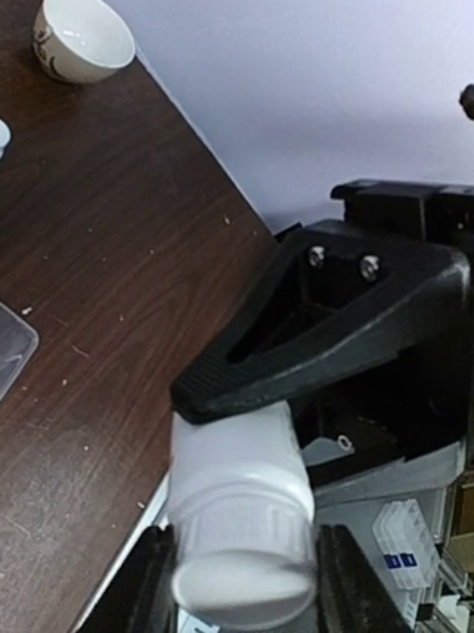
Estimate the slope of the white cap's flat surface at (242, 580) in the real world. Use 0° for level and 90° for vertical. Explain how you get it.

Normal (right, down, forward): [-0.06, 0.28, -0.96]
Up: [0.71, -0.32, -0.62]
Result: 63°

